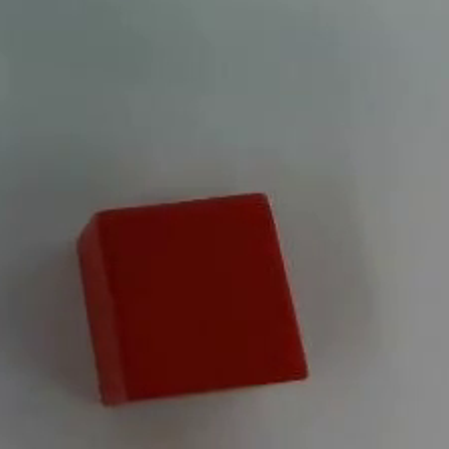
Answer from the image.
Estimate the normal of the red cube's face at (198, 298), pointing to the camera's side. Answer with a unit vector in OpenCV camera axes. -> (0.21, -0.21, -0.96)
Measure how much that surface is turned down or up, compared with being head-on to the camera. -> Up by 9°
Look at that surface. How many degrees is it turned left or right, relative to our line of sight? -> Right by 11°
